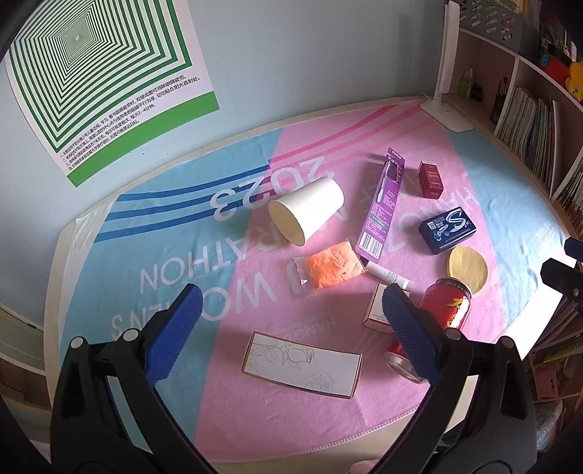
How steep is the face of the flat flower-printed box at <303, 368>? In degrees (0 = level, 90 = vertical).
0 deg
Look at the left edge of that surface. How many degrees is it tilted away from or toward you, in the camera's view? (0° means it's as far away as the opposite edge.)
away by 5 deg
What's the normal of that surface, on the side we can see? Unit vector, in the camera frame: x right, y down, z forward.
x=-0.14, y=-0.51, z=-0.85
